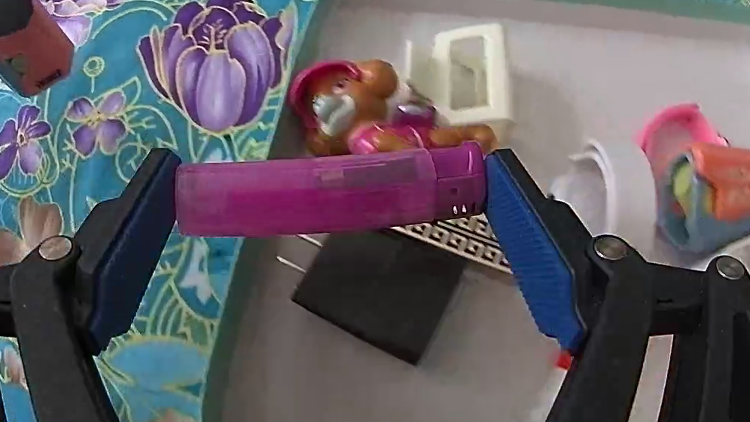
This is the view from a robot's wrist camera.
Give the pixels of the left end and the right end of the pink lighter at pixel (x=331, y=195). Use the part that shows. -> (x=175, y=201) and (x=486, y=177)
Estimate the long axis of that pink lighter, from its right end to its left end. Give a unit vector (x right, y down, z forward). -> (-0.99, 0.10, -0.12)
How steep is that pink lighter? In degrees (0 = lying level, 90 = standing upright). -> 6 deg
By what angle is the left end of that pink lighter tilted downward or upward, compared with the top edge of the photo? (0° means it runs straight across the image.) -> downward by 4 deg
